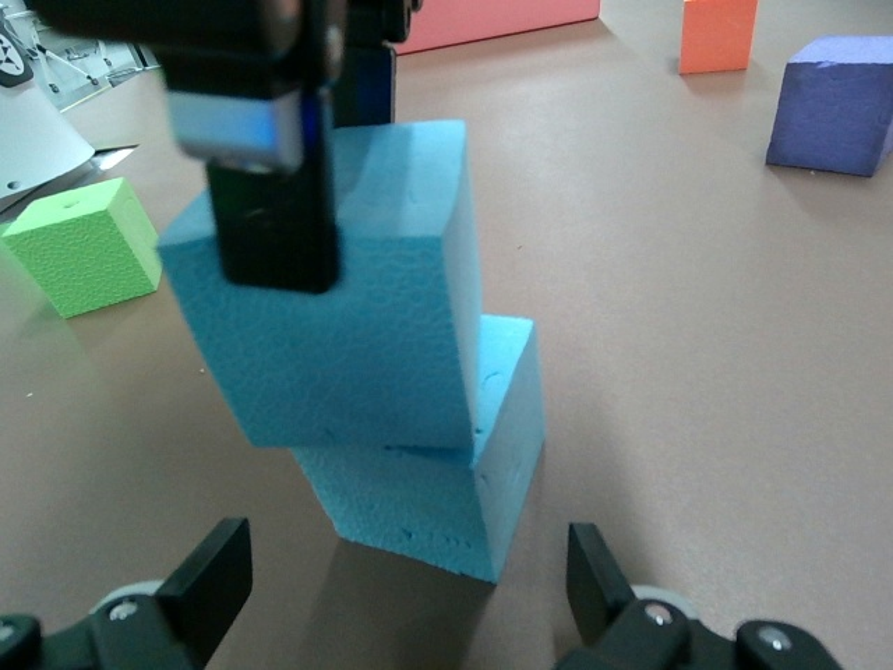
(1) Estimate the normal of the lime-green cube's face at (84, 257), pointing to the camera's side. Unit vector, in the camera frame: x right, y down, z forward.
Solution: (0.33, 0.59, -0.74)
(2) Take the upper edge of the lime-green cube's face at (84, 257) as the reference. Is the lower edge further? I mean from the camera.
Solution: Yes.
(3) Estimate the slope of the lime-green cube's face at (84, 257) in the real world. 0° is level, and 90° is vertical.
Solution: 87°.
